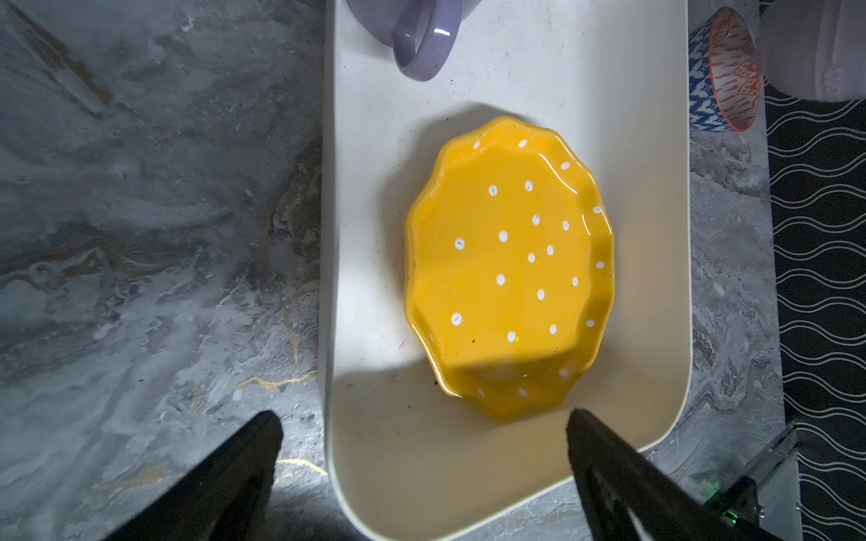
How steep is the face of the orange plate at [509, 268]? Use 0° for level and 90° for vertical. 2 degrees
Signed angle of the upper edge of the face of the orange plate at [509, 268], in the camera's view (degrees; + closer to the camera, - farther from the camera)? 2
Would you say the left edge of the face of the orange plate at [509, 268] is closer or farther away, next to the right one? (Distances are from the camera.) Closer
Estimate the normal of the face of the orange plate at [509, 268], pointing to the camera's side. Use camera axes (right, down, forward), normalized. [0.43, 0.03, -0.90]
